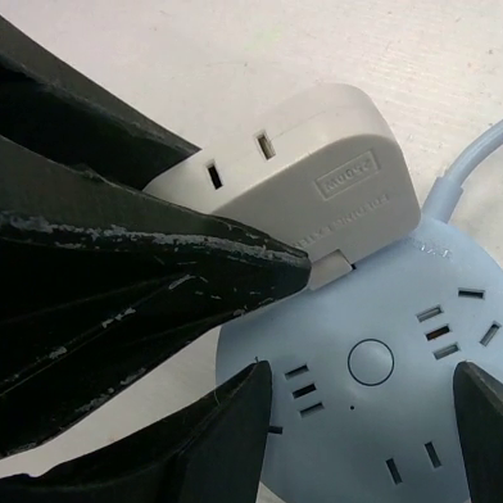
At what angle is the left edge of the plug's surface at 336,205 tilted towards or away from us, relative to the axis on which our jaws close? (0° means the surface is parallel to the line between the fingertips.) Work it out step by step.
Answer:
Normal (right, down, forward): (0.29, 0.76, -0.58)
Line between the fingertips: (0.97, -0.01, -0.22)
Result: Towards by 24°.
